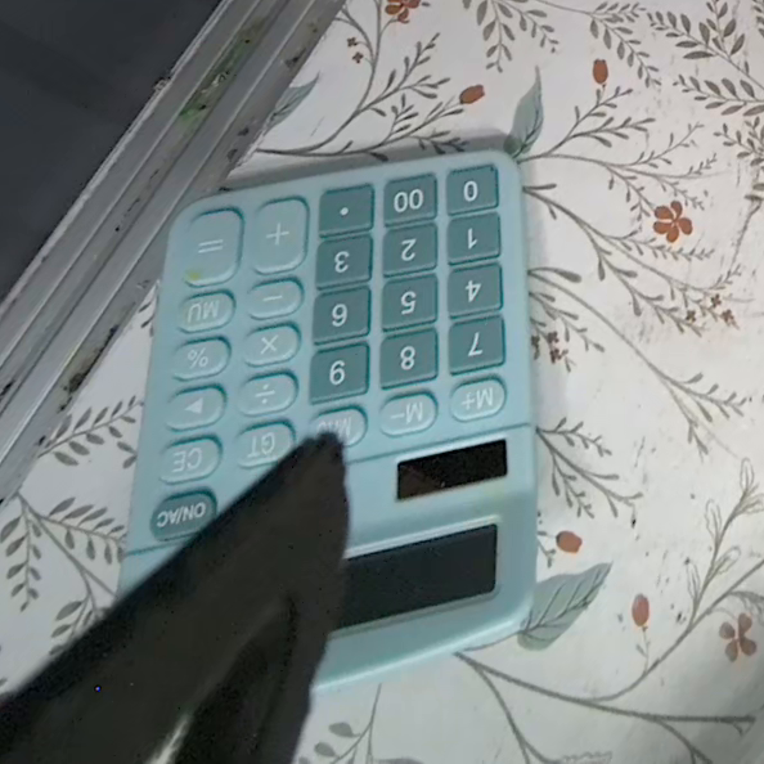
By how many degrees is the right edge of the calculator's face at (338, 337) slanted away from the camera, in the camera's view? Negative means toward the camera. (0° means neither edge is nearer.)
-19
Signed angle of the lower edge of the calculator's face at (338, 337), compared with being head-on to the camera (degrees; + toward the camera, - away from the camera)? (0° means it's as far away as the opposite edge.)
13
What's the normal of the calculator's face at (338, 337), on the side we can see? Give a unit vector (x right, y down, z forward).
[-0.29, -0.17, -0.94]
